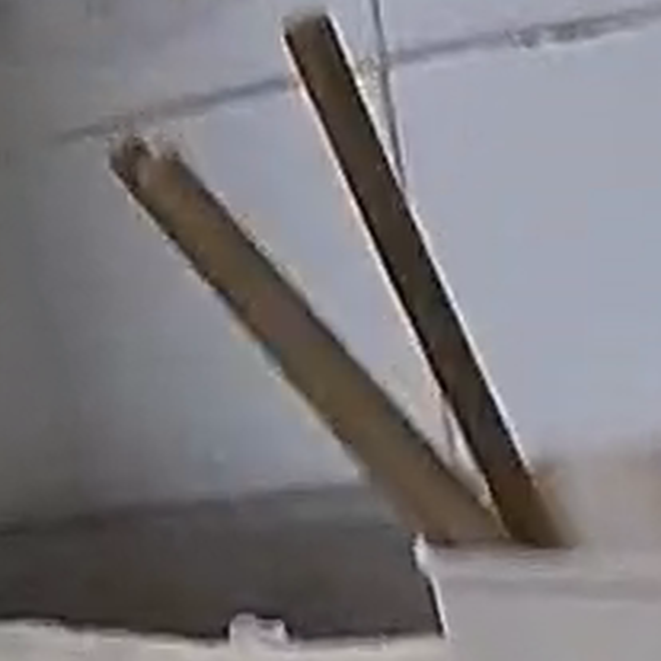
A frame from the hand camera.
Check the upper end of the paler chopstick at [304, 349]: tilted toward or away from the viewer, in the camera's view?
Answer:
Toward the viewer
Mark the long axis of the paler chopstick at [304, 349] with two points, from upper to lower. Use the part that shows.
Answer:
[126, 137] and [486, 562]
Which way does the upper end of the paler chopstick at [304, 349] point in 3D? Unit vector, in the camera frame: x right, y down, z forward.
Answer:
[-0.63, -0.74, -0.24]
